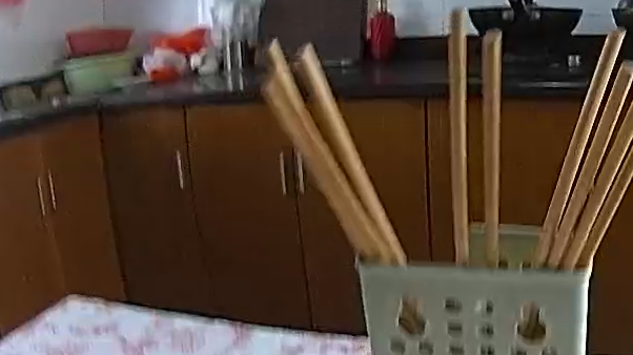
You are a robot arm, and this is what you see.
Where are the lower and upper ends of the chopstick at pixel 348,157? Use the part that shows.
401,266 and 300,46
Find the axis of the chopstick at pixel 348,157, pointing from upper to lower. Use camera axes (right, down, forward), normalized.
(0.43, 0.83, 0.37)
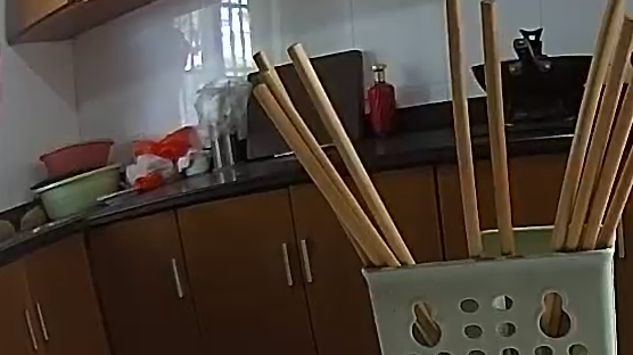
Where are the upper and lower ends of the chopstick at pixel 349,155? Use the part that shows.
293,44 and 408,266
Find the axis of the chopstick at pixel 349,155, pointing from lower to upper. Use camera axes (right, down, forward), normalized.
(-0.49, -0.84, -0.22)
